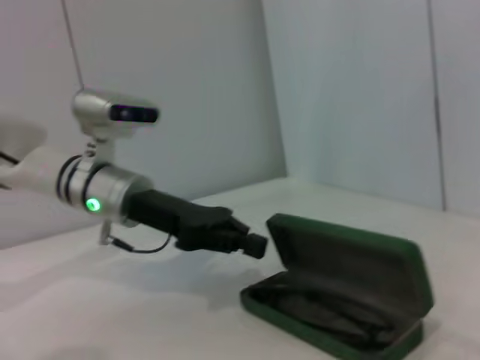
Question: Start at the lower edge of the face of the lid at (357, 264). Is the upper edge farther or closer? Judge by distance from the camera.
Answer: Closer

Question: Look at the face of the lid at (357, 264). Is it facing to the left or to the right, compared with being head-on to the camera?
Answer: Left

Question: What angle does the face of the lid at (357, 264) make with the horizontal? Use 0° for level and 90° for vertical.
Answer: 74°

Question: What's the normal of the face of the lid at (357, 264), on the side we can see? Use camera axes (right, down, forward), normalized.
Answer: x=-0.71, y=0.49, z=-0.50

